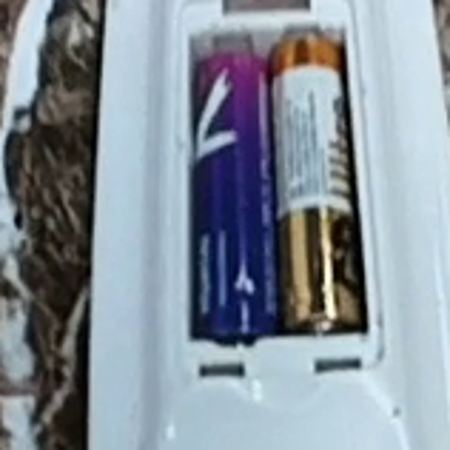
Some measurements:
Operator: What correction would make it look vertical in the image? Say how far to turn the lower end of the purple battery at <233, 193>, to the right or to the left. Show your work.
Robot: Ends: lower <240, 340>; upper <227, 46>
Result: Turn it left by 3 degrees.
